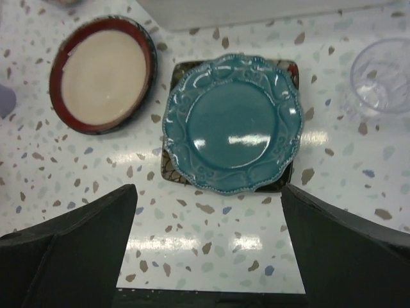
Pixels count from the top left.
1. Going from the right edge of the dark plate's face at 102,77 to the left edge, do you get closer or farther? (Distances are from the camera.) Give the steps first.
Normal (right, down, forward): x=-0.27, y=-0.12, z=-0.96
Result: farther
